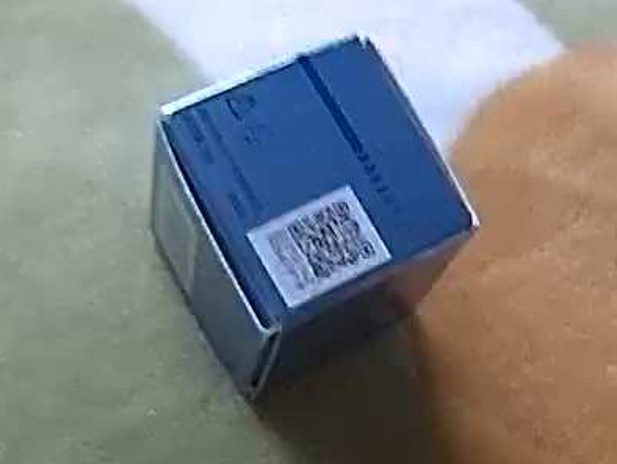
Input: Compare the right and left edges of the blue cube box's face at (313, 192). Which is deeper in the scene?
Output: right
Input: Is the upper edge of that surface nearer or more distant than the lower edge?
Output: more distant
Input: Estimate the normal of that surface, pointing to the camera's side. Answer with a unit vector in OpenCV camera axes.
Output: [0.15, -0.42, -0.90]
